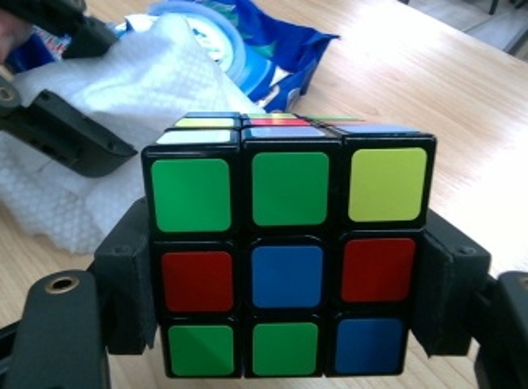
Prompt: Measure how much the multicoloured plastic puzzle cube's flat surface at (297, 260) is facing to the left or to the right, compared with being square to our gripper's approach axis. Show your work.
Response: Normal (right, down, forward): (0.09, 0.27, -0.96)
Fingers: (-0.06, -0.31, 0.95)
Result: to the right by 2 degrees

